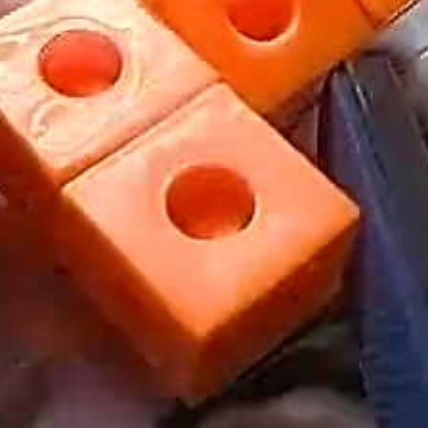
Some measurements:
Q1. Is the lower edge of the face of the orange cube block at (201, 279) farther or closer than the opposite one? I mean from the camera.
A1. closer

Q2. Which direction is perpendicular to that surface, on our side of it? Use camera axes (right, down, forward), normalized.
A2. x=0.03, y=-0.41, z=-0.91

